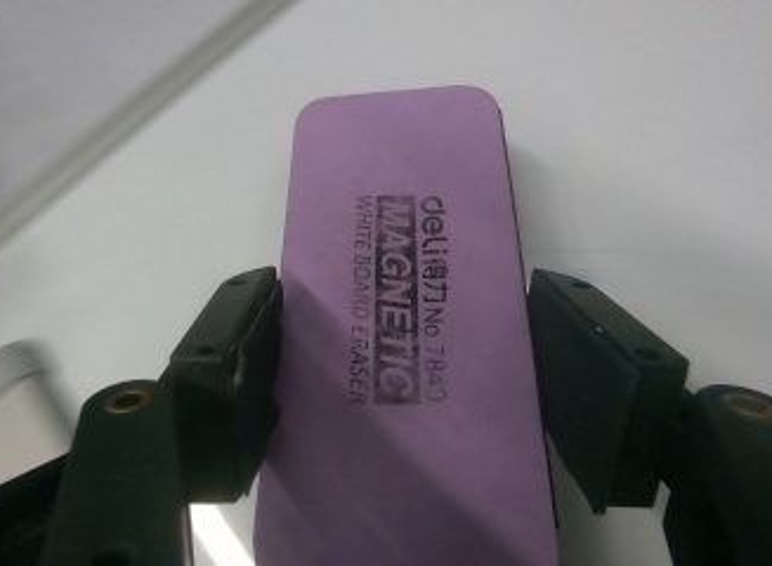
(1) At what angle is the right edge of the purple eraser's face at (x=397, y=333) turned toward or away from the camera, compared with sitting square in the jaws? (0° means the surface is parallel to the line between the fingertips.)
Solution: 7° toward
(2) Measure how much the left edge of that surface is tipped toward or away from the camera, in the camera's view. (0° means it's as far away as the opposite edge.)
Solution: 2° away
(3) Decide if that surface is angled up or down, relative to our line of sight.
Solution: Up
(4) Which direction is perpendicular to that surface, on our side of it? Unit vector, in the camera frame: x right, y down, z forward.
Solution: [-0.06, -0.43, -0.90]
